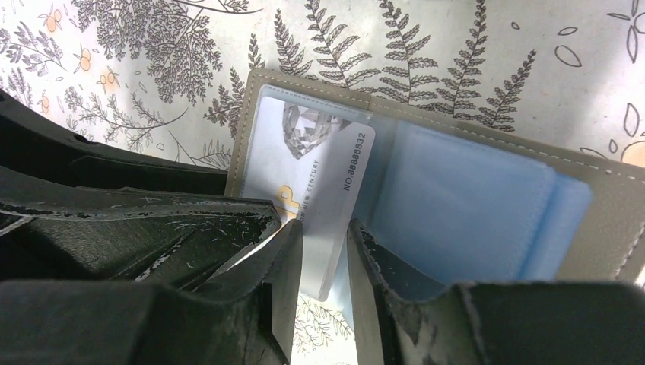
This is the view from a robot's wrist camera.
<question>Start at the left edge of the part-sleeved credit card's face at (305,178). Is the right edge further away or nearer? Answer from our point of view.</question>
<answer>nearer</answer>
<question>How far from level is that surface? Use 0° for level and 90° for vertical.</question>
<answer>5°</answer>
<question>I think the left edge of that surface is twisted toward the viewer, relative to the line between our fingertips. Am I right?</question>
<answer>no</answer>
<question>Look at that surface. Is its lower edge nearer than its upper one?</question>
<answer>no</answer>
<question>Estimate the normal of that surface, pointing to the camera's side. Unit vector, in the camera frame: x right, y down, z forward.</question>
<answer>x=-0.38, y=0.14, z=-0.91</answer>
